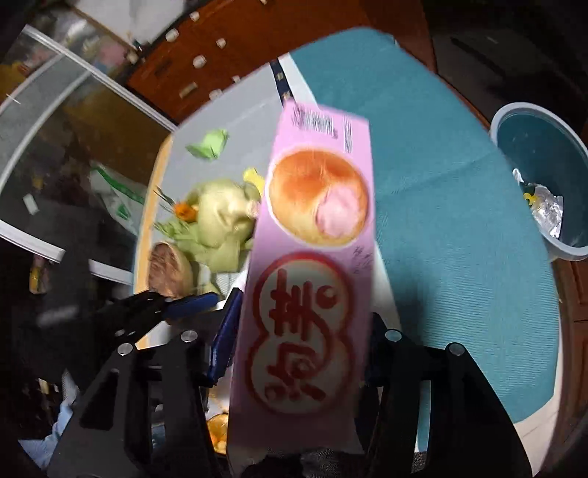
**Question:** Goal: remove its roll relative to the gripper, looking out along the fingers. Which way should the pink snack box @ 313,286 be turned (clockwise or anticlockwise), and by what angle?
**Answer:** turn it 10 degrees anticlockwise

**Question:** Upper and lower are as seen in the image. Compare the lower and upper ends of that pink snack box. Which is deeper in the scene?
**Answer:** the upper end

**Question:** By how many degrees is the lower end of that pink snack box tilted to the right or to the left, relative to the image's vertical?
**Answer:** 8 degrees to the left

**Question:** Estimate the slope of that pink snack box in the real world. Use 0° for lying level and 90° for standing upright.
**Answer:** 3 degrees

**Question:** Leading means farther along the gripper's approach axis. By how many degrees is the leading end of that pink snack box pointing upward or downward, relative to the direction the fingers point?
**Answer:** 56 degrees upward

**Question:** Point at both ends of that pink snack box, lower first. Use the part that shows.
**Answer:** 281,464 and 331,103

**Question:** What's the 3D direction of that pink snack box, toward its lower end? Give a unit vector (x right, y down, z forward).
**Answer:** x=-0.15, y=0.94, z=-0.32

